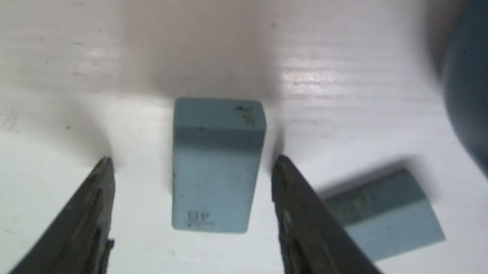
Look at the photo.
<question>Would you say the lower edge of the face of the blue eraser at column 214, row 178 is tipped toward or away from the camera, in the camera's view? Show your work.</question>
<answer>Normal (right, down, forward): (0.09, 0.74, -0.67)
Result: away</answer>
